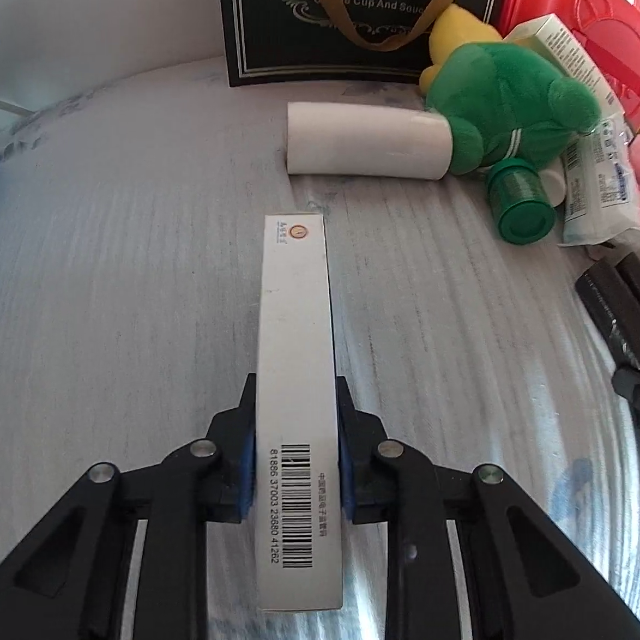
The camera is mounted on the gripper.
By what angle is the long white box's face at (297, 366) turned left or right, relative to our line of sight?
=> 0 deg
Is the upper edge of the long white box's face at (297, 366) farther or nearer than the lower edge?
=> farther
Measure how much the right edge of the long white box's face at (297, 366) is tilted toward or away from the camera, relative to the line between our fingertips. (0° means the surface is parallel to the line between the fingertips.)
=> toward by 1 deg
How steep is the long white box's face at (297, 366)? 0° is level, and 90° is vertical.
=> 1 deg
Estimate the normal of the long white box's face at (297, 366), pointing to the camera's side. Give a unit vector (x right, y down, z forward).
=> [0.06, -0.42, -0.91]
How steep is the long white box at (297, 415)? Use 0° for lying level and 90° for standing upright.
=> 0 deg
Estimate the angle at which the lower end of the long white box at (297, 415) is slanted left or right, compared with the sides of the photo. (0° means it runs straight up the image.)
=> right by 1 deg
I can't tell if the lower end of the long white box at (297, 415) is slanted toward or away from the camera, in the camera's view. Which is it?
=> toward
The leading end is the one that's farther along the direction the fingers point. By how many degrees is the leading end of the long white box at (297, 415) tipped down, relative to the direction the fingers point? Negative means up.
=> -46
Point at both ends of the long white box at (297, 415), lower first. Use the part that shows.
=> (298, 612) and (294, 213)
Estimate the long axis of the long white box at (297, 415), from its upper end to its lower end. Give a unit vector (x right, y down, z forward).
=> [0.04, 0.90, -0.43]
